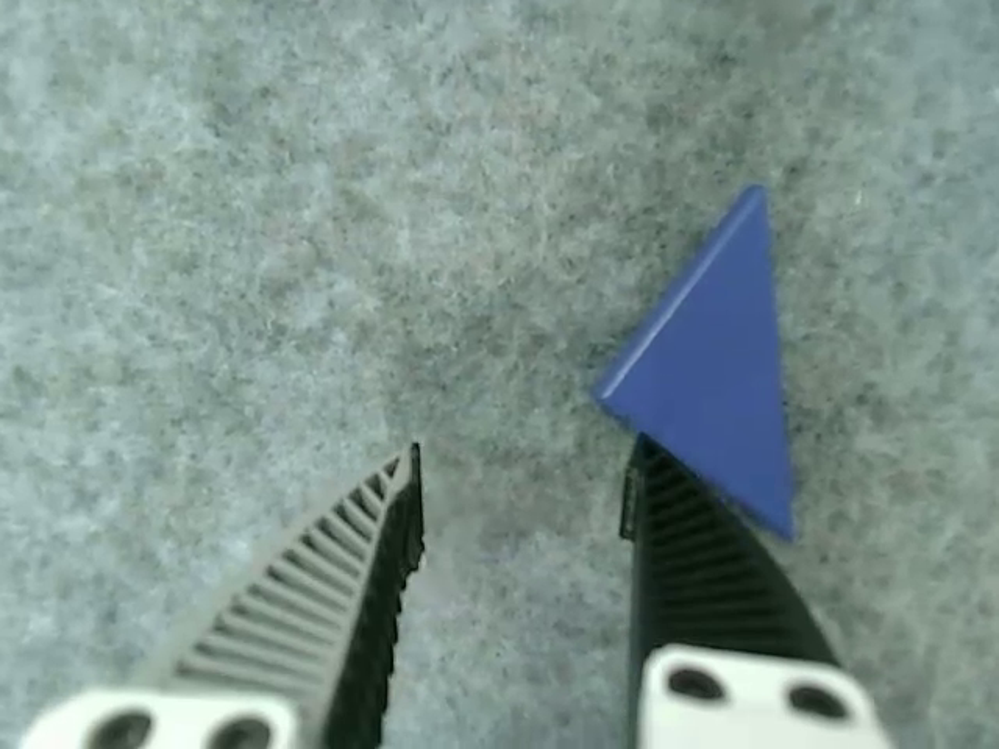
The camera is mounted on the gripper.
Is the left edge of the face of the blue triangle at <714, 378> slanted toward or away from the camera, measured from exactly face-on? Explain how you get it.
Normal (right, down, forward): [0.07, 0.15, -0.99]
Result: Toward.
